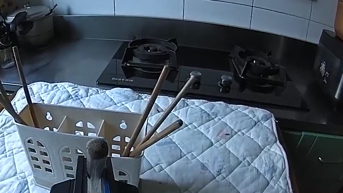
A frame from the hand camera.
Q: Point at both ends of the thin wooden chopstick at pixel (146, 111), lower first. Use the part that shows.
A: (123, 157) and (168, 65)
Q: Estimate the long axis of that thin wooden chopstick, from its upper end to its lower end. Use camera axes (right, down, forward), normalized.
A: (-0.42, 0.82, 0.38)
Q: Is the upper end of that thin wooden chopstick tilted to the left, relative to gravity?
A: nope
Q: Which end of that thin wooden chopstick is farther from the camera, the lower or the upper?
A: lower
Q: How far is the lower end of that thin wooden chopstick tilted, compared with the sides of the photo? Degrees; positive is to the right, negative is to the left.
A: -26
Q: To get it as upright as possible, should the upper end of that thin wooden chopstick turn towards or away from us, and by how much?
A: turn it 3° towards us
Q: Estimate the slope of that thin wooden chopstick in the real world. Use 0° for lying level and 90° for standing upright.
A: 70°
